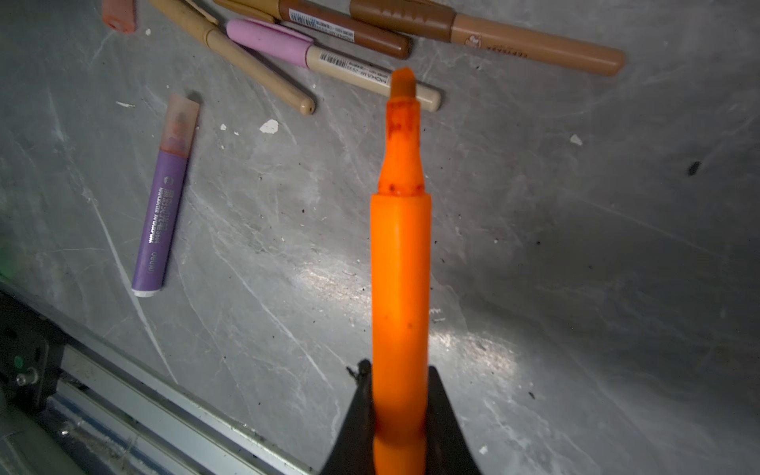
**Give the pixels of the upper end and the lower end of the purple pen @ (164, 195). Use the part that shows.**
(184, 97) and (144, 297)

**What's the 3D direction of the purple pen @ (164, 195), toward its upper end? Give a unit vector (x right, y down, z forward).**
x=0.30, y=-0.94, z=-0.16

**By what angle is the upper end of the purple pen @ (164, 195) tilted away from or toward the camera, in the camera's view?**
13 degrees toward

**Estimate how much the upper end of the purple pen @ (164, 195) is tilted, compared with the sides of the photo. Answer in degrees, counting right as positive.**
11

